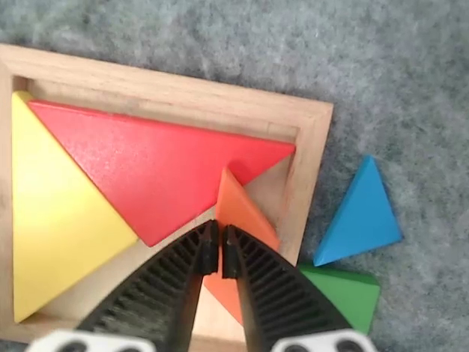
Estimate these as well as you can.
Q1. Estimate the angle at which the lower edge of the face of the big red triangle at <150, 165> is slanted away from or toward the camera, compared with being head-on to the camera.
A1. 15° away.

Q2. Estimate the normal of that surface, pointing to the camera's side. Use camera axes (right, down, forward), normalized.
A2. (-0.05, 0.28, -0.96)

